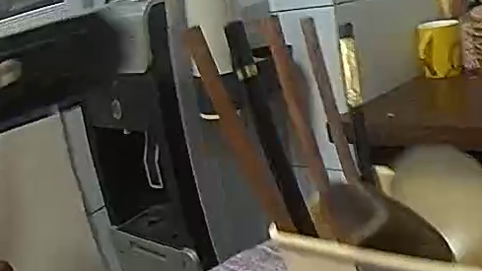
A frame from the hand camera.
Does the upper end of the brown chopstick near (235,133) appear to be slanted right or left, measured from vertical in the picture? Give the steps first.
Ends: upper (189,27); lower (289,235)
Result: Left.
